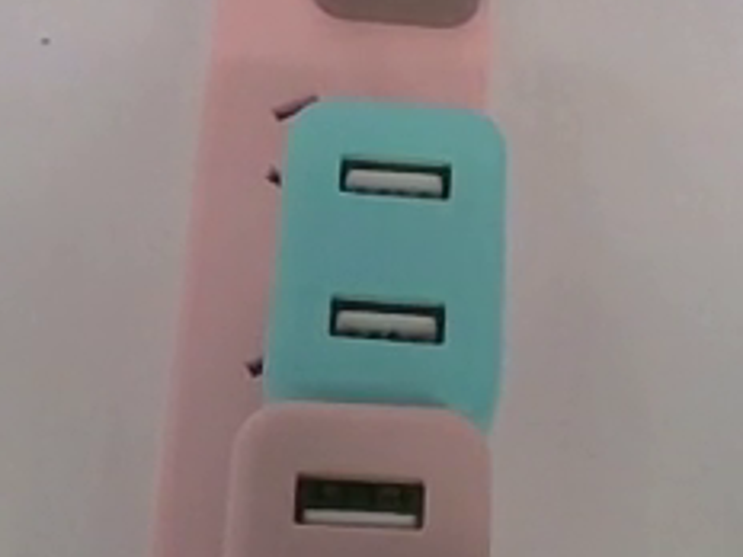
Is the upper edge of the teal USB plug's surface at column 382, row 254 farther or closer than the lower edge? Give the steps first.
Normal (right, down, forward): [0.03, -0.36, -0.93]
Result: Farther
